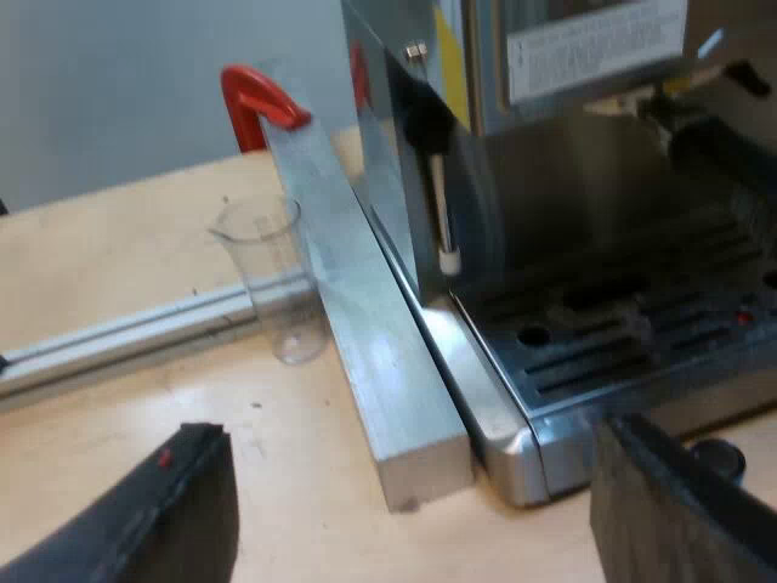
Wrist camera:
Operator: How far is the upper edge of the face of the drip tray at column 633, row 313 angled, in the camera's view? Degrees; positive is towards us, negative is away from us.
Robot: -48
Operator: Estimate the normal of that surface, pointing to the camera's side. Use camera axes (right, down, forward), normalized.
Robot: [-0.14, -0.76, -0.63]
